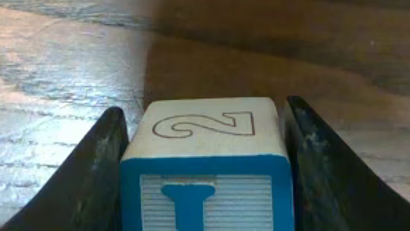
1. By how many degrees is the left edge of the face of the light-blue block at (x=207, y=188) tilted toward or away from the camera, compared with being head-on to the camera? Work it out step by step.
Normal (right, down, forward): [-0.02, 0.25, -0.97]
Result: 1 deg away from the camera
